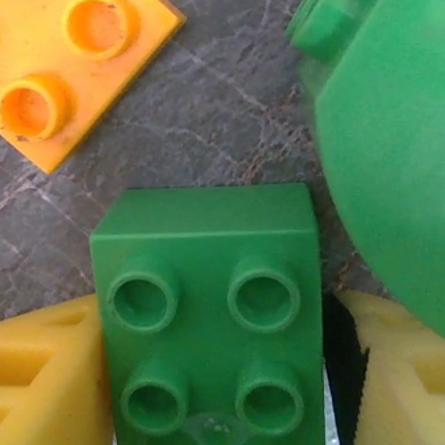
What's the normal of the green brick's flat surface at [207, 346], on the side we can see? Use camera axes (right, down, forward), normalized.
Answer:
x=-0.05, y=0.36, z=-0.93
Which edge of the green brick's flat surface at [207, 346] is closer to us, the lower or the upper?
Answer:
the upper edge
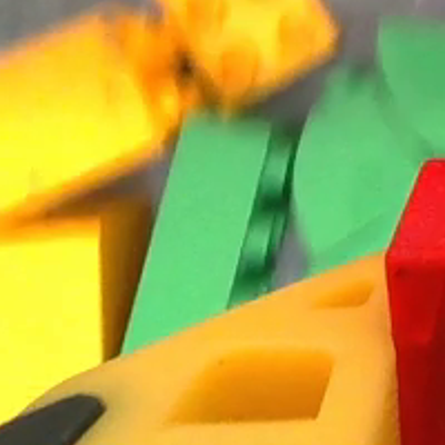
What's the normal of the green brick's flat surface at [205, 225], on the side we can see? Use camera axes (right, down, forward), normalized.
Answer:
x=-0.24, y=0.17, z=-0.96
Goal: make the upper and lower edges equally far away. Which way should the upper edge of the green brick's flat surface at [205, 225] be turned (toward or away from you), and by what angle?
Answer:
turn it 10 degrees away from me
